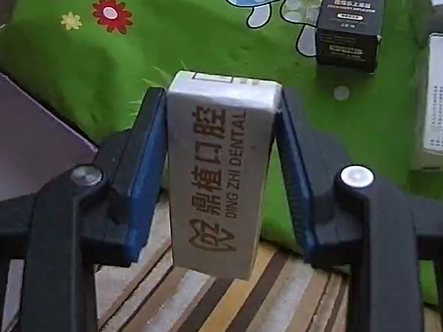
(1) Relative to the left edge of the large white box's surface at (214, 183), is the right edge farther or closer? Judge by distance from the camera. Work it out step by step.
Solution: Normal (right, down, forward): x=-0.32, y=0.58, z=-0.75
Result: closer
